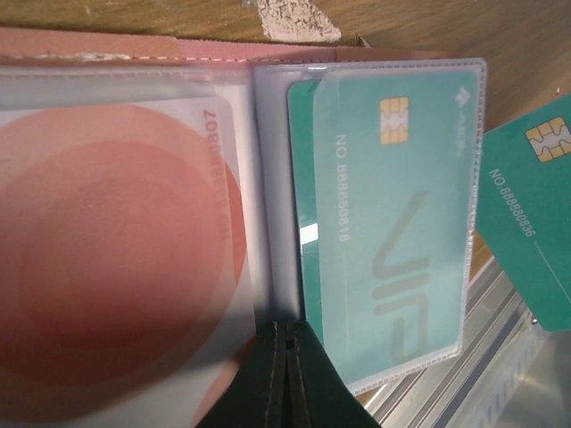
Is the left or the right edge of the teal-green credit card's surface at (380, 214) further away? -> Right
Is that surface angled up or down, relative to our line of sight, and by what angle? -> 18° down
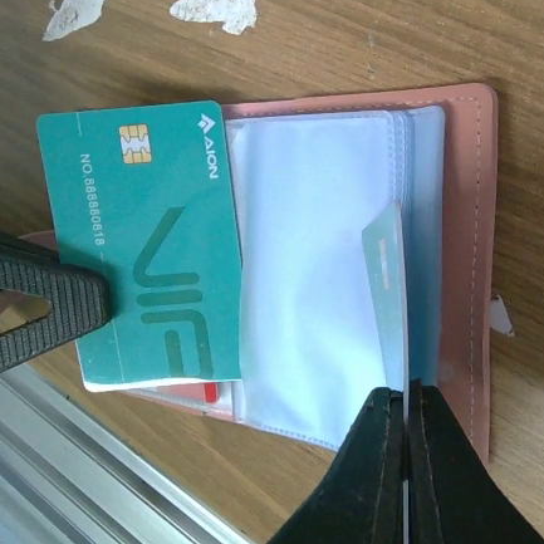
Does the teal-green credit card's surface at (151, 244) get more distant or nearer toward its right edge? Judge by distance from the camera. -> Nearer
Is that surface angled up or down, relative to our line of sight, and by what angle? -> 10° down
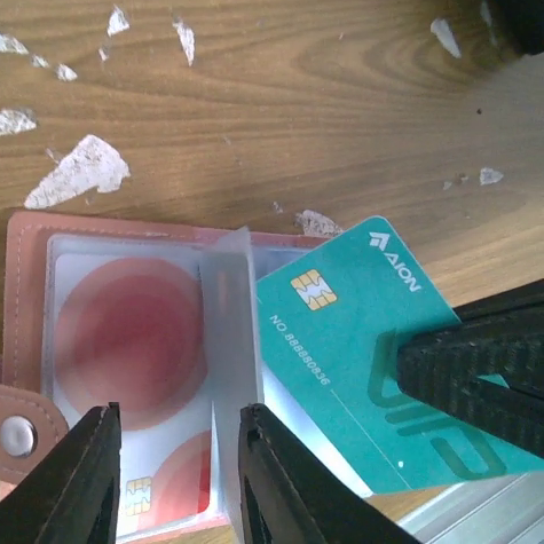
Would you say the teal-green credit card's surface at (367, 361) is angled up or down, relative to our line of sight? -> Down
